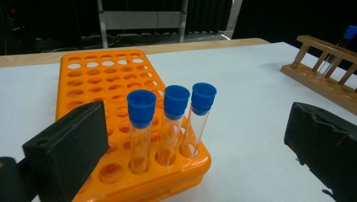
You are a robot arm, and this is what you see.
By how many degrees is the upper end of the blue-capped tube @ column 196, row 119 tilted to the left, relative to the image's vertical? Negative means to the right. -16
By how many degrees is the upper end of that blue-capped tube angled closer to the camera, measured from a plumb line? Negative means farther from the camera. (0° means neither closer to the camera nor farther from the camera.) 2
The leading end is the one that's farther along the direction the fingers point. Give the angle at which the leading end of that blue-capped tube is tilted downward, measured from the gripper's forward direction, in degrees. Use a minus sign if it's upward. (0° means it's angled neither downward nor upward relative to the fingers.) 67
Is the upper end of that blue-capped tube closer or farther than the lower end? closer
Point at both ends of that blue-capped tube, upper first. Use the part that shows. column 206, row 83 and column 186, row 157
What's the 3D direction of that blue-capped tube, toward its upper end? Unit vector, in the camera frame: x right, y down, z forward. x=0.13, y=-0.76, z=-0.64
